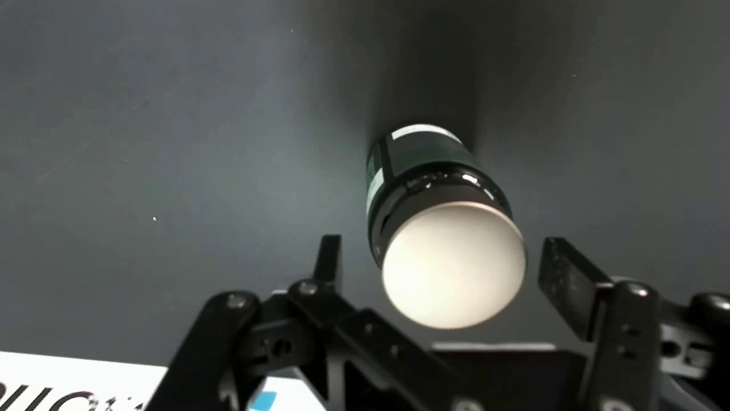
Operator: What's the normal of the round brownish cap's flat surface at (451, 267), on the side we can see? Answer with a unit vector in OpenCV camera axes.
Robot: (-0.04, 0.39, -0.92)
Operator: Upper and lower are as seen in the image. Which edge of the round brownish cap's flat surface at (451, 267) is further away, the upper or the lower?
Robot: Lower.
